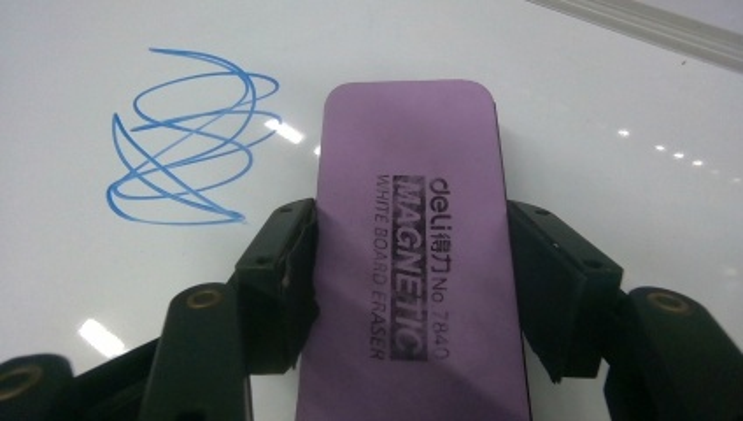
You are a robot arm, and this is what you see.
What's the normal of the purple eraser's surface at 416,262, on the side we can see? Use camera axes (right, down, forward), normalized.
x=-0.08, y=-0.29, z=-0.95
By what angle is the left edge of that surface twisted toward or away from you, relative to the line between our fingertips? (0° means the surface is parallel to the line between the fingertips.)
5 deg away from me
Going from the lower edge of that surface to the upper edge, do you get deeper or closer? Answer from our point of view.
Deeper
